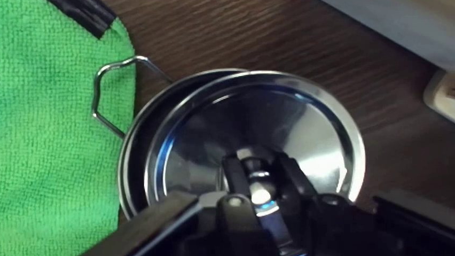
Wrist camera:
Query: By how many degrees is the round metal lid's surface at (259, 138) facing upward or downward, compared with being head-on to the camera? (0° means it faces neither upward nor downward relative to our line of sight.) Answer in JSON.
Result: {"direction": "down", "degrees": 12}
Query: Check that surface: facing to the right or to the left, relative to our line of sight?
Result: Right.
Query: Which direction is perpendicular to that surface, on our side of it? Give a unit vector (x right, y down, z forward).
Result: [0.10, 0.18, -0.98]
